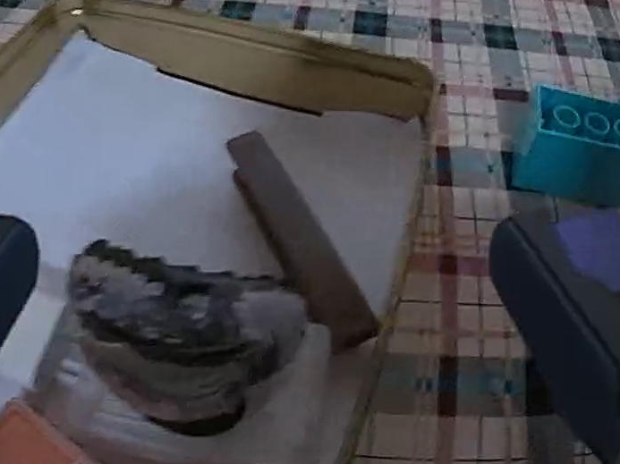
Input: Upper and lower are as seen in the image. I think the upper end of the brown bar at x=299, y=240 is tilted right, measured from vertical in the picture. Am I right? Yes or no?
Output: No.
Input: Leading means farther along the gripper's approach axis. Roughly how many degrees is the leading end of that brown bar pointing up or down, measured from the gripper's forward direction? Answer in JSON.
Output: {"direction": "up", "degrees": 23}
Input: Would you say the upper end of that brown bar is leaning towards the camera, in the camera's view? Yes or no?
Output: No.
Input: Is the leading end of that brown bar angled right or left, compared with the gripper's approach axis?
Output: Left.
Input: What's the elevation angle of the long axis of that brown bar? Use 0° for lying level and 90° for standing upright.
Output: 2 degrees.
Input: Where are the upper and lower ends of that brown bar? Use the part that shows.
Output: x=240, y=134 and x=359, y=344
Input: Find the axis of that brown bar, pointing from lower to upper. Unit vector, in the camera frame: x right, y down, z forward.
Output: (-0.44, -0.76, 0.48)
